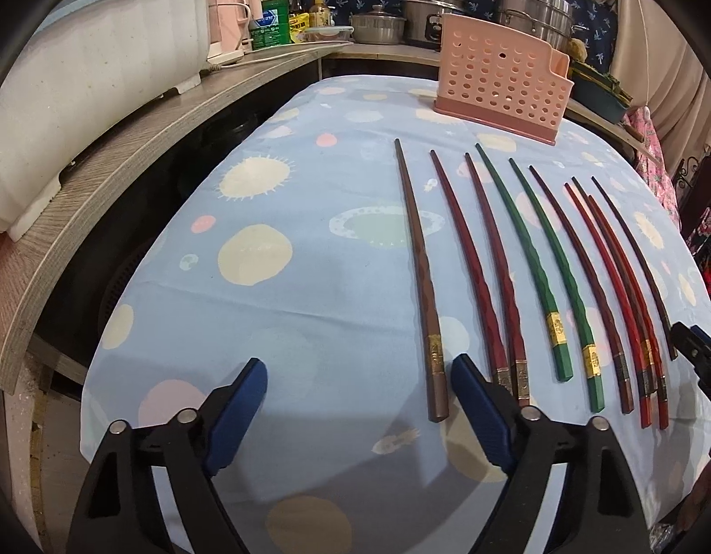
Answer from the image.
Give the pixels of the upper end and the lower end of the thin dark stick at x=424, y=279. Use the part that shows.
x=396, y=139 and x=438, y=422
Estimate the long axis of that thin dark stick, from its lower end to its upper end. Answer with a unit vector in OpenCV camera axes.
[0.02, -0.81, 0.59]
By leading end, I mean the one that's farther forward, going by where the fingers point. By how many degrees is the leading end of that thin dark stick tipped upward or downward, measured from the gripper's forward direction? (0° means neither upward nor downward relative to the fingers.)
Up by 40 degrees.
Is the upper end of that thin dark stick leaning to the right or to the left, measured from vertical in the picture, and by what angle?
Left by 9 degrees.
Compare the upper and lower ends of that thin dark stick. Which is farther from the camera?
Upper.
